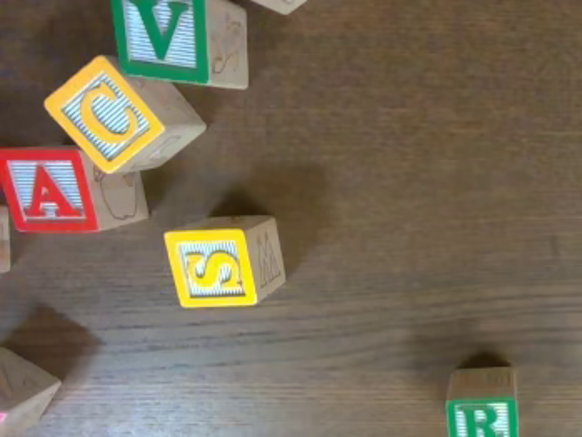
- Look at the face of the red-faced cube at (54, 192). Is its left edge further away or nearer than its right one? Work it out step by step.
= Normal (right, down, forward): [-0.35, 0.17, -0.92]
Result: further away
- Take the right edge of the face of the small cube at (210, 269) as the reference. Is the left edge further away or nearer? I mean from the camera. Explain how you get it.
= Normal (right, down, forward): [-0.36, 0.21, -0.91]
Result: further away
